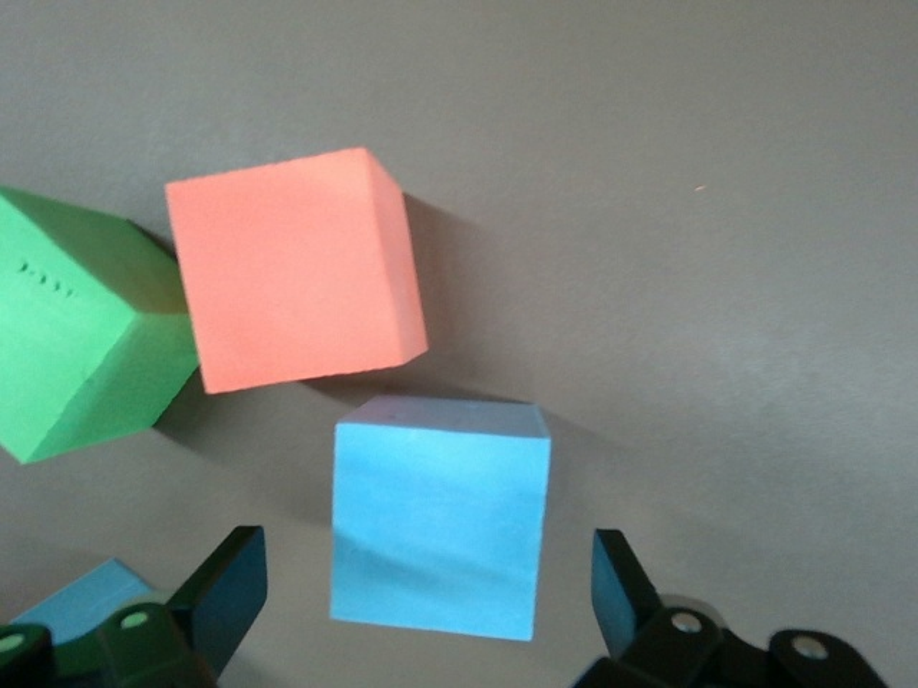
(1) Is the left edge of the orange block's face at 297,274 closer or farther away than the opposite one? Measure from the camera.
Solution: Farther away.
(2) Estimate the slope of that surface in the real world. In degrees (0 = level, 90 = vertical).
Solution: 1°.
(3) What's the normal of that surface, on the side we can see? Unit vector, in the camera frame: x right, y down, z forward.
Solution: [-0.09, 0.07, -0.99]
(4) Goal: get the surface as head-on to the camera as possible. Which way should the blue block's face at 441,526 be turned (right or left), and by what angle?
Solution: Turn it 7° right.
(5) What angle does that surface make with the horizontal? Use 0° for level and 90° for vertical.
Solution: 0°.
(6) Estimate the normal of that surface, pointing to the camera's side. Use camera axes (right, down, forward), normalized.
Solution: [-0.08, 0.05, -1.00]
